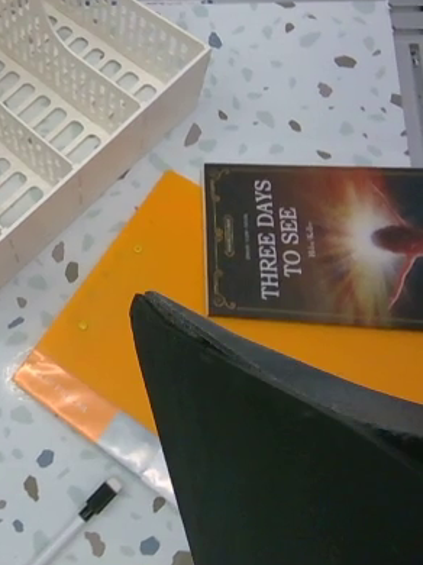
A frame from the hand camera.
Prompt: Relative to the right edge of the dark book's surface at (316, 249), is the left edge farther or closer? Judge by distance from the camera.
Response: closer

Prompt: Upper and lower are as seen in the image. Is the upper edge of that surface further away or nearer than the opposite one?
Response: further away

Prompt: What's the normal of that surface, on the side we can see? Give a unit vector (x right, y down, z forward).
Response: [0.19, -0.31, -0.93]

